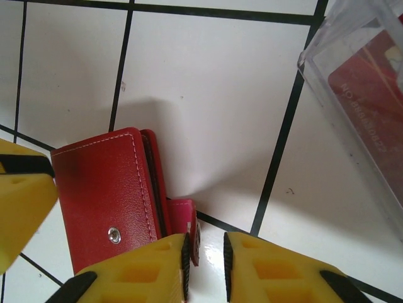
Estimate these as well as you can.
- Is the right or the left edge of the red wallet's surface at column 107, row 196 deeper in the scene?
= left
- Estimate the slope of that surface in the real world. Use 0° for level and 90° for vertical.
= 3°
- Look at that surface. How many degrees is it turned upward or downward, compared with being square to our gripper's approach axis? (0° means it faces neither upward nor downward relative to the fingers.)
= 18° up
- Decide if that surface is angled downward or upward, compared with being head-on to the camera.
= down
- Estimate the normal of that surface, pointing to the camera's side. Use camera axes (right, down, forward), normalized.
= x=-0.42, y=0.13, z=-0.90
